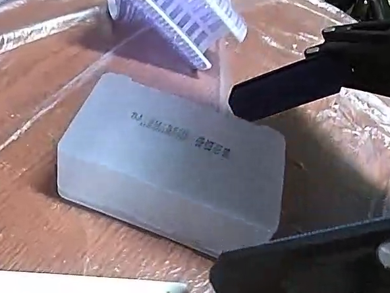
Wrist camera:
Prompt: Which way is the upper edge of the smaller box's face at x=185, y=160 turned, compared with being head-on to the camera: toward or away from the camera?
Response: Away.

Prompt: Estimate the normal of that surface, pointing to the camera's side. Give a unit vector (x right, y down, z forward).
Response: (0.26, -0.68, -0.68)

